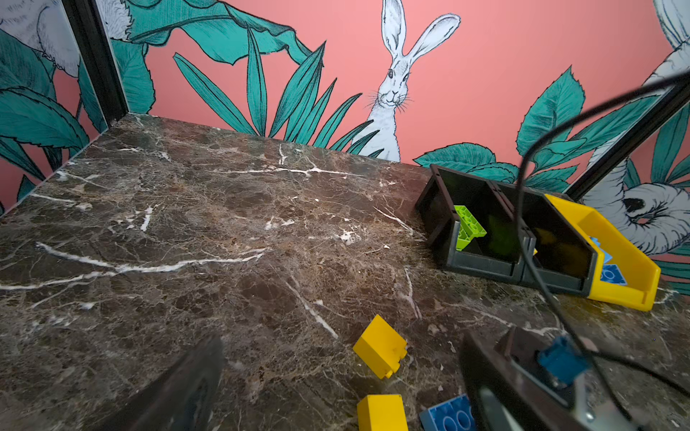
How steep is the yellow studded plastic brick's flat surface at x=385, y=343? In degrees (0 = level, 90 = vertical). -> 1°.
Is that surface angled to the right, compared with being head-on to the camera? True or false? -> True.
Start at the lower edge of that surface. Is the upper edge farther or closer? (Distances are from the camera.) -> Farther.
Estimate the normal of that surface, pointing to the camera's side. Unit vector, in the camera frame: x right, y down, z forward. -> x=0.26, y=-0.71, z=-0.66
